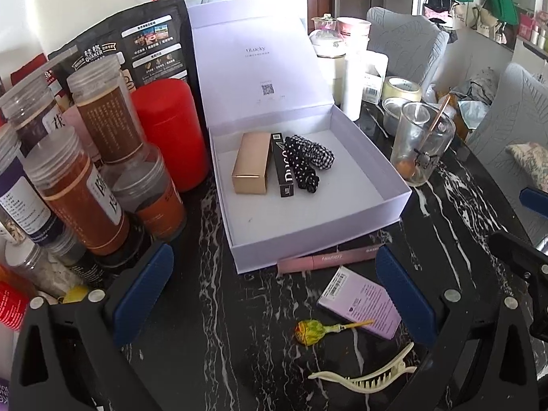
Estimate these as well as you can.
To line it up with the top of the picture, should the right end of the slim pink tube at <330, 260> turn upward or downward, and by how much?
Turn it downward by 10°

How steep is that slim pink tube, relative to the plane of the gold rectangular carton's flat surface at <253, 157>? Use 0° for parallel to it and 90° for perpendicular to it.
0°

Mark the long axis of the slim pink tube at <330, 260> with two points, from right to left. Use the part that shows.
<383, 249> and <277, 267>

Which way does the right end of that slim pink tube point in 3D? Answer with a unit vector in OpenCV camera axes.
x=0.99, y=-0.10, z=0.03

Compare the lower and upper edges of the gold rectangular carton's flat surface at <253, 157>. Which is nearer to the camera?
The lower edge

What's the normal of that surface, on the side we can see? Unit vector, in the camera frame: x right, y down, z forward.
x=-0.03, y=-0.62, z=-0.78

